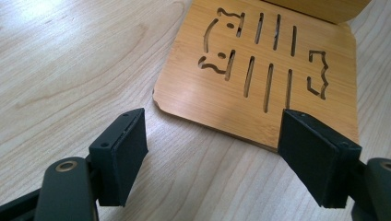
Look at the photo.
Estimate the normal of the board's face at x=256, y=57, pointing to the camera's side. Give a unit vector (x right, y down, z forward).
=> [0.15, -0.38, -0.91]
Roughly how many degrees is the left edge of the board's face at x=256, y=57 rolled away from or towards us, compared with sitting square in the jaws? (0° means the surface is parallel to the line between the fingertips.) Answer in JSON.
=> {"direction": "towards", "degrees": 9}
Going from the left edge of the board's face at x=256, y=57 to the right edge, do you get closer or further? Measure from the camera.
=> Further.
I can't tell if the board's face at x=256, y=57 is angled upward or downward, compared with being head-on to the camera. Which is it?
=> Up.
